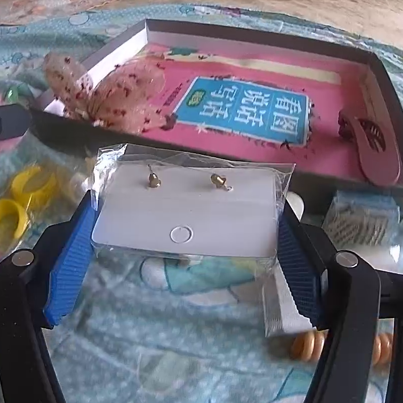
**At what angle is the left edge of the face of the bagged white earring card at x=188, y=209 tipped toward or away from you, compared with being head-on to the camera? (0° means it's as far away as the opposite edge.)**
away by 5°

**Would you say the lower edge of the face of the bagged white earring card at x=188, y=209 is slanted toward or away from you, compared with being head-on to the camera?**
toward

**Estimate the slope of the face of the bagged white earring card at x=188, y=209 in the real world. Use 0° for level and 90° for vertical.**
10°

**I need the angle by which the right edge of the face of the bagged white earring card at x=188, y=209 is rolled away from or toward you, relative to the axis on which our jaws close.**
toward by 6°

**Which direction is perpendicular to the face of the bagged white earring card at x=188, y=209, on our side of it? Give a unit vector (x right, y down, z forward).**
[-0.05, -0.49, -0.87]

